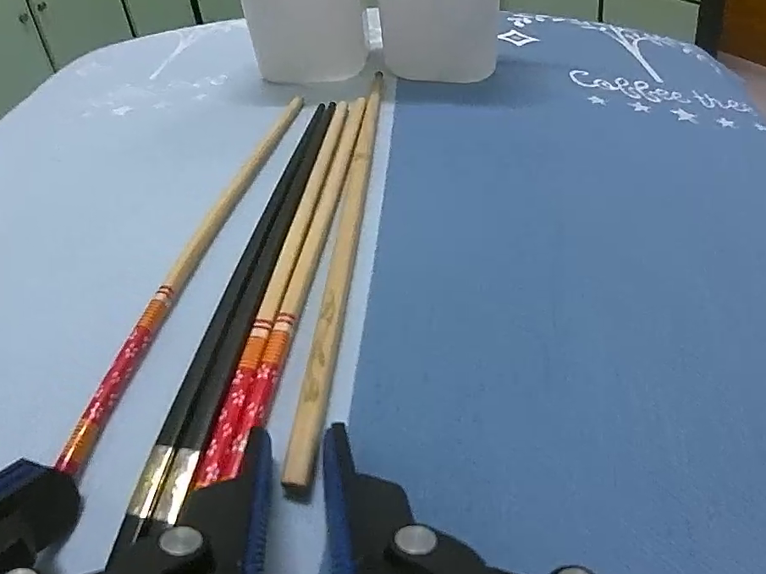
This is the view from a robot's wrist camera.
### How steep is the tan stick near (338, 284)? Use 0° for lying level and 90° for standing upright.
0°

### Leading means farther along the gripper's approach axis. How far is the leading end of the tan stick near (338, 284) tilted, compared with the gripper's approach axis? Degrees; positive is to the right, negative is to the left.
14

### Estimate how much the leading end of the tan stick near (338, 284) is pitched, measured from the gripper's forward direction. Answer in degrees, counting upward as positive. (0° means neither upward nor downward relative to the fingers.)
35

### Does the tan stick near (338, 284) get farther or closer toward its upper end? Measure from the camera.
farther

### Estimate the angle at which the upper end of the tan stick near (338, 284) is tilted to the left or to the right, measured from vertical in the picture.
to the right by 12°

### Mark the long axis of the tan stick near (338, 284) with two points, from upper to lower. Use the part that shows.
(378, 75) and (293, 493)

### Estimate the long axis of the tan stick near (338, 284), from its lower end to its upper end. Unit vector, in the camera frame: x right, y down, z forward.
[0.09, -0.71, 0.70]

